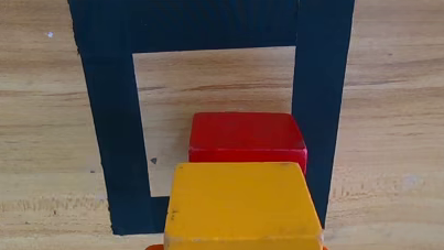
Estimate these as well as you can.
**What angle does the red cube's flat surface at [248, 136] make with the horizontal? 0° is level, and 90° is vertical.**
90°

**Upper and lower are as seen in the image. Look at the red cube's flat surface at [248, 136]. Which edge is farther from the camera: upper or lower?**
The upper edge

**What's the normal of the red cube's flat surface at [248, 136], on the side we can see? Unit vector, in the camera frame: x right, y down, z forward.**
x=-0.02, y=-0.95, z=-0.32

